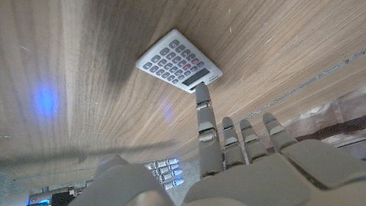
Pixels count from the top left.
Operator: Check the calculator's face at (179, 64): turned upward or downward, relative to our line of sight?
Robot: Down
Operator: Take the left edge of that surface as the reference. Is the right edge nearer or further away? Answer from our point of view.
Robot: Further away
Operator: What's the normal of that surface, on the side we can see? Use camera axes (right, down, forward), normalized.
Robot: x=0.16, y=0.88, z=-0.45
